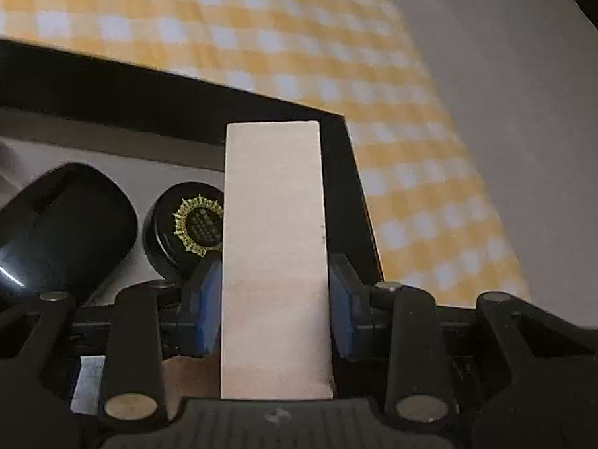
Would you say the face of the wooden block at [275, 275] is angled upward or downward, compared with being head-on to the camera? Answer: upward
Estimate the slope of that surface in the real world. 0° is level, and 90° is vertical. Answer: 34°
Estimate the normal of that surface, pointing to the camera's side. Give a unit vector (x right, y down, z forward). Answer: x=0.02, y=-0.31, z=-0.95
